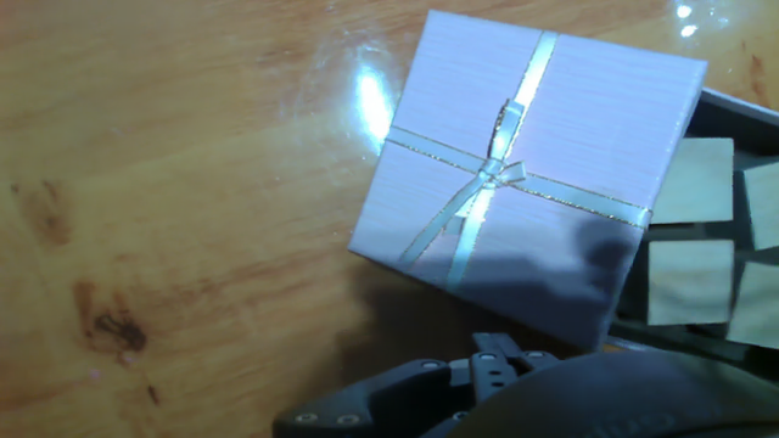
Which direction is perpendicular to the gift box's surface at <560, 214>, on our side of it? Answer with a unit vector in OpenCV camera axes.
[-0.40, -0.06, -0.92]
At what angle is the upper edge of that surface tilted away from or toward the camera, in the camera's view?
Away by 4 deg.
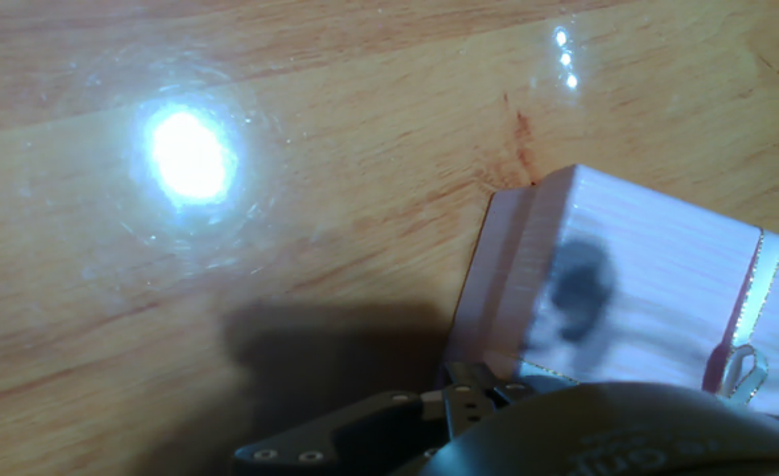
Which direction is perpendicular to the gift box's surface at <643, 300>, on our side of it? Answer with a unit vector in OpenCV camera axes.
[0.25, 0.01, -0.97]
